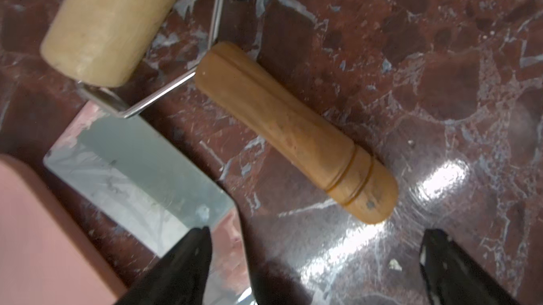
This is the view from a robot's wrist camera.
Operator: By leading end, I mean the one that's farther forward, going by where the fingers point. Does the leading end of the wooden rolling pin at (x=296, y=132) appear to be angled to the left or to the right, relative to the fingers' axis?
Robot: left
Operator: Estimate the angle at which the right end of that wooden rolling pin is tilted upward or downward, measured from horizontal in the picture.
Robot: down by 40°
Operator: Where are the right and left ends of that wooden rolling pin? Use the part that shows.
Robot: (x=391, y=211) and (x=204, y=56)
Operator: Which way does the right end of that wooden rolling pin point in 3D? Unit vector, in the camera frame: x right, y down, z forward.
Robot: (0.79, 0.61, -0.01)
